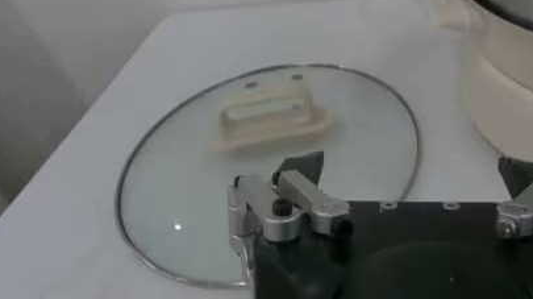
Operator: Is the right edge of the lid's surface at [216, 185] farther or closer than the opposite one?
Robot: closer
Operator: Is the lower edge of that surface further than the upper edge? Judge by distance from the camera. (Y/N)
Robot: N
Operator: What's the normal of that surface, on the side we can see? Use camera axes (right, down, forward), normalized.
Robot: [-0.20, -0.71, -0.67]
